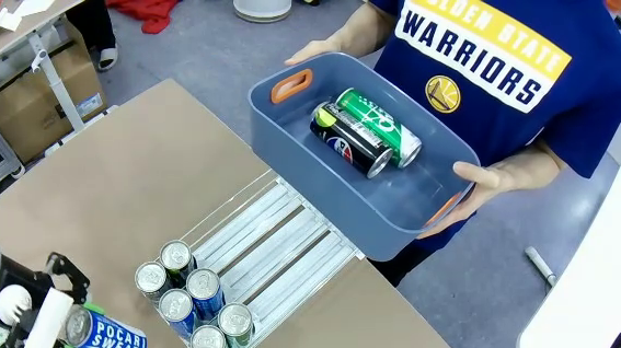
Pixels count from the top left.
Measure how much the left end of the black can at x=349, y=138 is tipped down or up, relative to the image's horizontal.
Up by 39°
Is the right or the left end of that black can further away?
The left end
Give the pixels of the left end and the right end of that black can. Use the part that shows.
x=314, y=110 and x=384, y=167
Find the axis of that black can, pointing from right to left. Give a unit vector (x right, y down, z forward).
x=-0.71, y=-0.63, z=0.31
